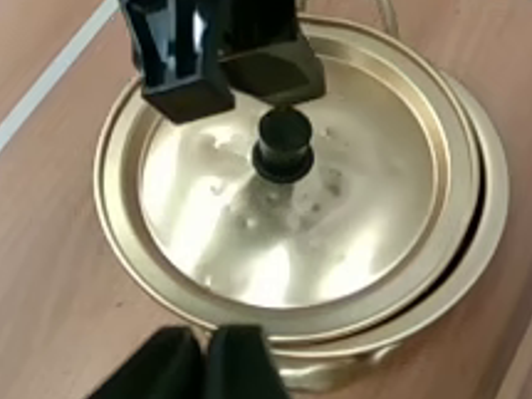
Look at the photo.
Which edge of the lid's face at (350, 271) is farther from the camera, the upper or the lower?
The upper edge.
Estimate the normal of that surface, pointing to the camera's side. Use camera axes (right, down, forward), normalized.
[-0.15, -0.50, -0.85]
